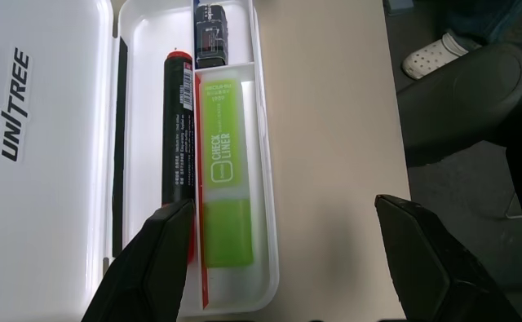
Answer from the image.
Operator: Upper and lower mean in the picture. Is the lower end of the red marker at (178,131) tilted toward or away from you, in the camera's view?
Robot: Toward
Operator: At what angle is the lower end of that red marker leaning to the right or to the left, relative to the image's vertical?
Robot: 1 degree left
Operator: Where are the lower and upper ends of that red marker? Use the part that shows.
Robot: (177,205) and (179,51)
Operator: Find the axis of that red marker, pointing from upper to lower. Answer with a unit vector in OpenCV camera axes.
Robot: x=0.05, y=0.94, z=-0.34
